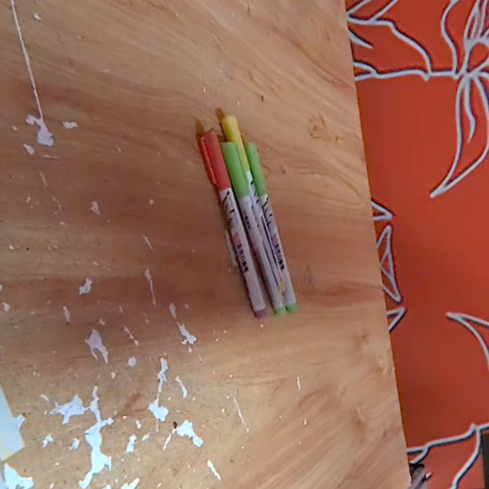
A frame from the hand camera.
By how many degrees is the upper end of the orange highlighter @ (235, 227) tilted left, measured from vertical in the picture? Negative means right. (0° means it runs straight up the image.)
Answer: 17
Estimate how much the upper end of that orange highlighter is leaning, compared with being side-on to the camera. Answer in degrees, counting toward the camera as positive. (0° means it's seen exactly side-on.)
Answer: 6
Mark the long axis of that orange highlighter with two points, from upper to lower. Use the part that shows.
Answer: (206, 132) and (262, 318)
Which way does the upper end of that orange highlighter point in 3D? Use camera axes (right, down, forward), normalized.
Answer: x=-0.30, y=-0.94, z=-0.13
